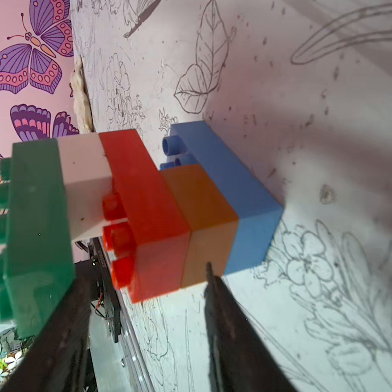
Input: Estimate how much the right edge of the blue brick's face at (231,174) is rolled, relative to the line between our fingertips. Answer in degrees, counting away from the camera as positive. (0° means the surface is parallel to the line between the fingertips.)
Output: 1
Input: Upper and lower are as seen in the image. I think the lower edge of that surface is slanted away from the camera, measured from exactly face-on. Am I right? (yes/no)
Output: no
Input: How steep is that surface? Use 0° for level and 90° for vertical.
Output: 86 degrees
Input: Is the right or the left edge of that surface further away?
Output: right
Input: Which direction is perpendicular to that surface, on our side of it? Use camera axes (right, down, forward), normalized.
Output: (0.12, -0.72, -0.69)
